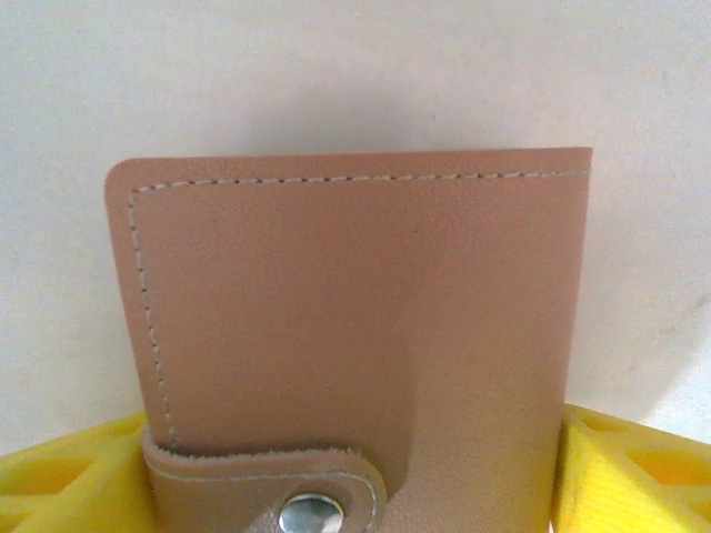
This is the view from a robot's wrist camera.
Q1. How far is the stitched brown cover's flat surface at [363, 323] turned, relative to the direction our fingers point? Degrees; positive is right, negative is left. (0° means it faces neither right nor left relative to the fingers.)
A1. 5

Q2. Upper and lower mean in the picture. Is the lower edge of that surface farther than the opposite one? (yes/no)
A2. Yes.

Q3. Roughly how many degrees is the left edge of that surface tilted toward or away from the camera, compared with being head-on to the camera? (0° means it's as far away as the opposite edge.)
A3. 6° toward the camera.

